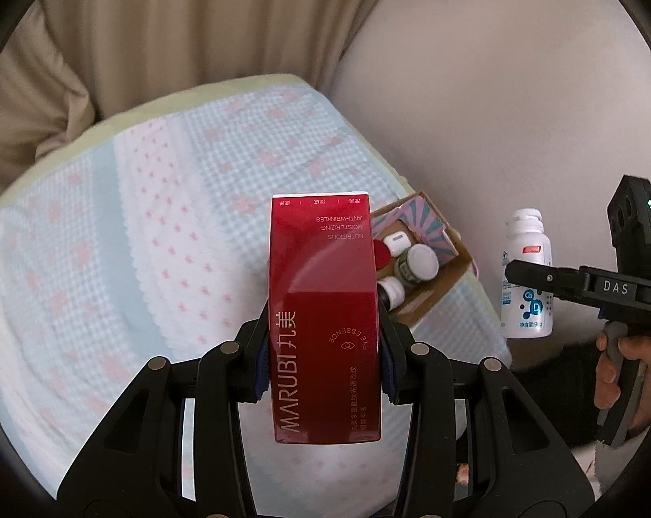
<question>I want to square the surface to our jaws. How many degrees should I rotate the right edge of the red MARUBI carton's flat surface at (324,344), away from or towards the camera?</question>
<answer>Turn it 1 degree away from the camera</answer>
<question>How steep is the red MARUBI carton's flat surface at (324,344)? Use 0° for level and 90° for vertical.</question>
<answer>17 degrees</answer>
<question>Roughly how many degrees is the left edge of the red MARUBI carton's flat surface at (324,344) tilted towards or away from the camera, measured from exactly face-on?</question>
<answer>1 degree away from the camera</answer>
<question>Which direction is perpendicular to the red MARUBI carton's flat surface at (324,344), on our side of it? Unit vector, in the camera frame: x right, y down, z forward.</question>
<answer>(-0.01, -0.24, -0.97)</answer>
